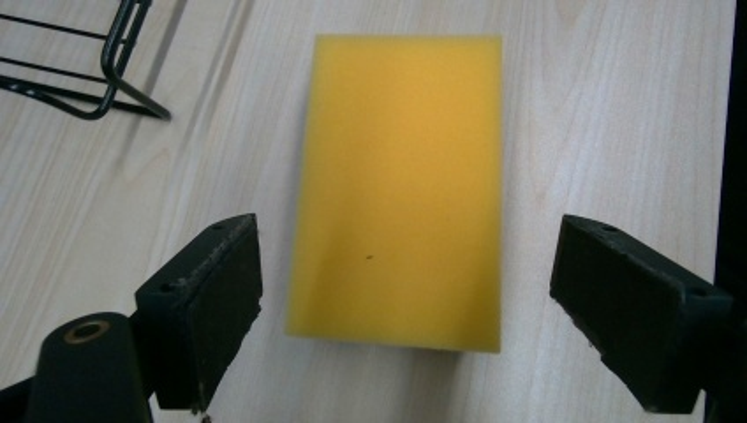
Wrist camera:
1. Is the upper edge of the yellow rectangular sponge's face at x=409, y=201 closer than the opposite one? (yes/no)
No
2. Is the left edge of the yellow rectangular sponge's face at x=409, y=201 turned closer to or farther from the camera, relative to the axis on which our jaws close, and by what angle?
5° farther
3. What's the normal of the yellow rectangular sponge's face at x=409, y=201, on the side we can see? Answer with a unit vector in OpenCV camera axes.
x=-0.08, y=-0.18, z=-0.98
